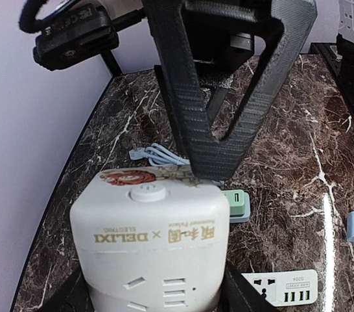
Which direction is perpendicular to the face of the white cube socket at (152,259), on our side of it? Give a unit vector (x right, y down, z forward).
x=0.11, y=0.19, z=-0.97

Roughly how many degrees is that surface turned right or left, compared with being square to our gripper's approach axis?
1 degree right

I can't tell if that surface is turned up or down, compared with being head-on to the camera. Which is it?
Down

